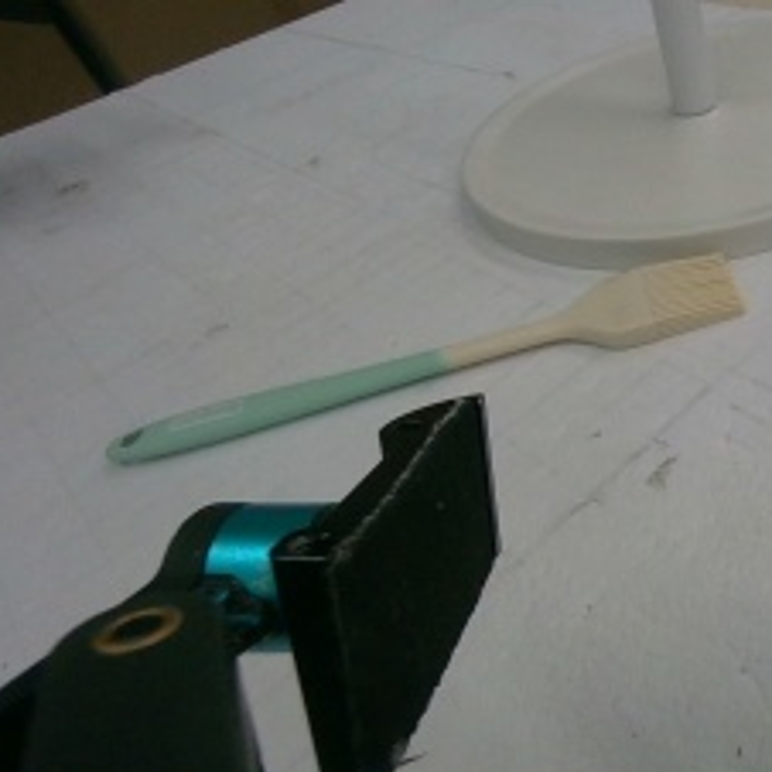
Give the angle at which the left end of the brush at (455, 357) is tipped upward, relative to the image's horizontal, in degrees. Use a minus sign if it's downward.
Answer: -15
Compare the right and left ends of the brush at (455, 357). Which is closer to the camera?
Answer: right
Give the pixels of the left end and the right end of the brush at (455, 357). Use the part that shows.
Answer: (106, 453) and (736, 280)
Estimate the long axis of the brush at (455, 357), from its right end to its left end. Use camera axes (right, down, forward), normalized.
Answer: (-0.91, 0.27, 0.31)
